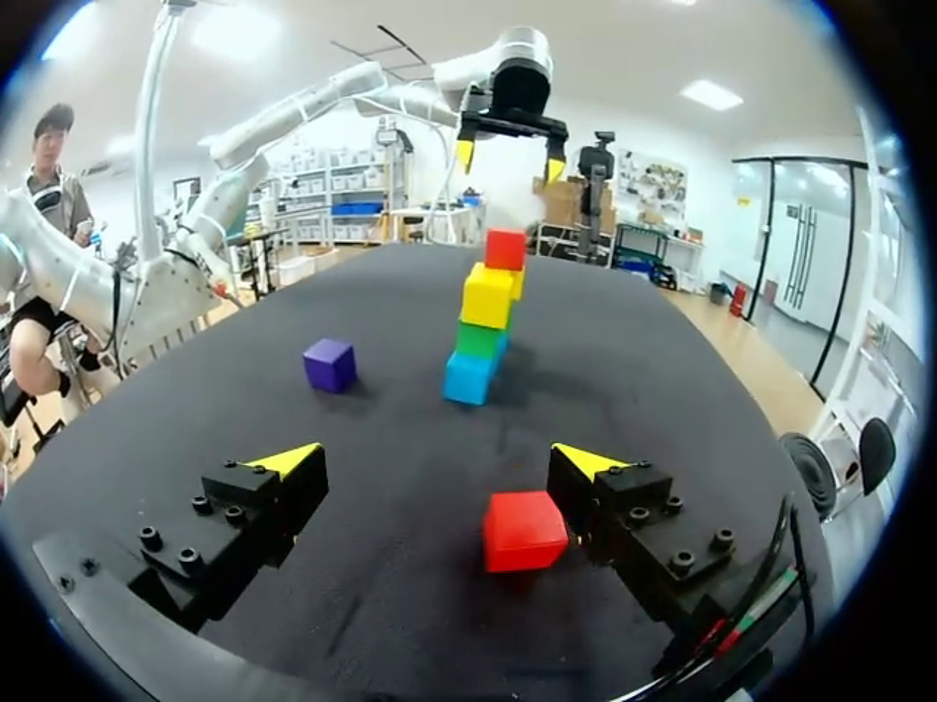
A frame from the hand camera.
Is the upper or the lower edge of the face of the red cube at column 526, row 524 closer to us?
The lower edge
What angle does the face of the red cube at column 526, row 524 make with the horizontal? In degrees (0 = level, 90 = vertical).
2°
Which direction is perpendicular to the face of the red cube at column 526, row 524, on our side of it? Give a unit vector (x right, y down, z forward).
[0.03, -0.88, -0.48]
